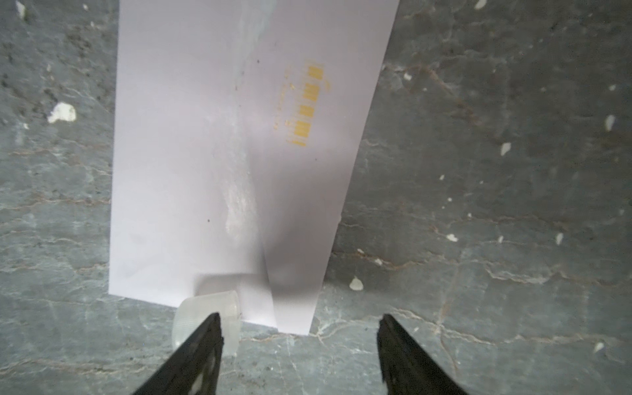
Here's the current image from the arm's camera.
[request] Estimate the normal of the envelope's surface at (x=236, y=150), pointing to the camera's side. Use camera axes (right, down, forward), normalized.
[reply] x=0.08, y=0.22, z=-0.97
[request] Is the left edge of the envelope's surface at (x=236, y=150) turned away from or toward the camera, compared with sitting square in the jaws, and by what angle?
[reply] 1 deg toward the camera
